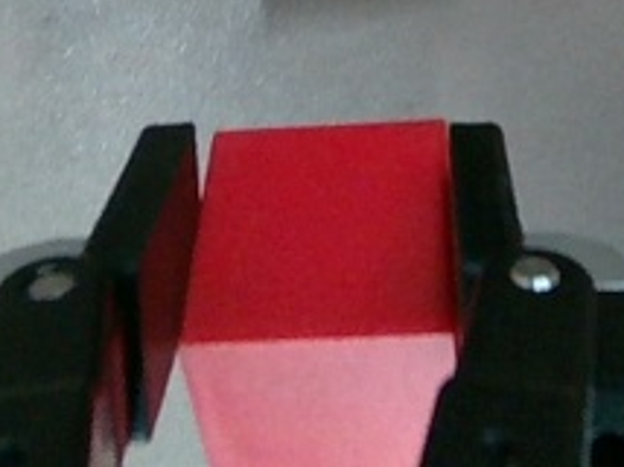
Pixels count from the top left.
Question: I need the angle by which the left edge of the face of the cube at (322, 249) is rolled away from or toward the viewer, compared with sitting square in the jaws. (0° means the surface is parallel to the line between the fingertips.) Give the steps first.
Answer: Normal (right, down, forward): x=-0.12, y=-0.61, z=-0.78
Line between the fingertips: x=1.00, y=0.00, z=-0.07
Result: 4° away

